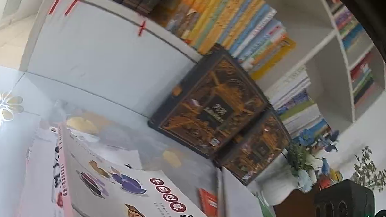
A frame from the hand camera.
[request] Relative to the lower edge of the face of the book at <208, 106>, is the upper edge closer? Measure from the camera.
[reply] yes
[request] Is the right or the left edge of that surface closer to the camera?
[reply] the left edge
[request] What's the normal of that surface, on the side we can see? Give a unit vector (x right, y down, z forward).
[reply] [0.31, 0.50, -0.81]
